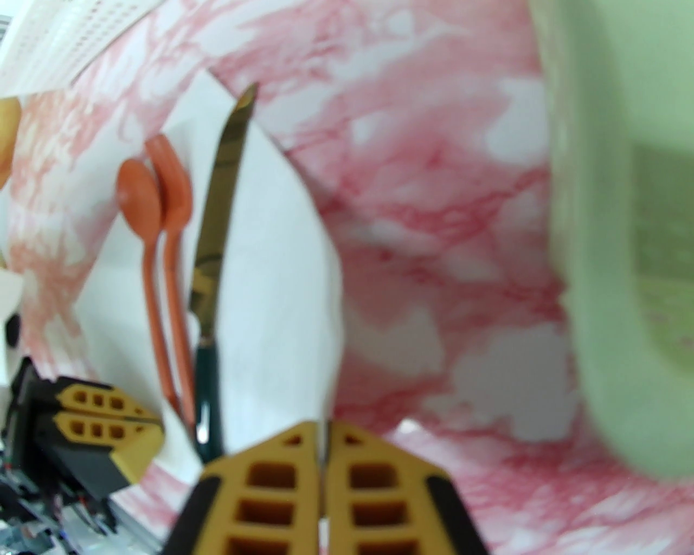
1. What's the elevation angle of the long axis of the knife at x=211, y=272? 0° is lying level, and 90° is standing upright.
2°
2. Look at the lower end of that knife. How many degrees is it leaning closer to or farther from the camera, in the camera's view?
Farther by 9°
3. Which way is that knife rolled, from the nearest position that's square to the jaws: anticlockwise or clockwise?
Clockwise
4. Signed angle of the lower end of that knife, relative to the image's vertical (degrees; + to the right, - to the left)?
-5
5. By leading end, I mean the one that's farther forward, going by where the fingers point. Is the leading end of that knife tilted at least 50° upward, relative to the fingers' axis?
Yes
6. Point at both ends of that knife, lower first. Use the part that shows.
x=205, y=463 and x=241, y=81
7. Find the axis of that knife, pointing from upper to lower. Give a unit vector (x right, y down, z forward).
x=-0.13, y=0.99, z=0.08
